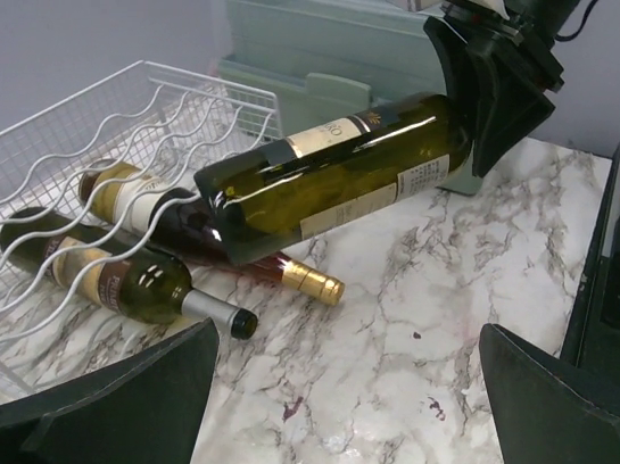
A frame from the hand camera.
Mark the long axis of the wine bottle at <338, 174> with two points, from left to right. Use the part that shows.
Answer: <214, 226> and <464, 123>
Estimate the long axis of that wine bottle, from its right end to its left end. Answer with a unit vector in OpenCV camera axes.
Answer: x=-0.89, y=0.40, z=-0.21
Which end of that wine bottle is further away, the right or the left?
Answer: The right end
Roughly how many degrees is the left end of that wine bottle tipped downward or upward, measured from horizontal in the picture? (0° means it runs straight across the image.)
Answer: 22 degrees downward
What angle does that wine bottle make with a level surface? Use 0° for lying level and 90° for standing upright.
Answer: 6 degrees
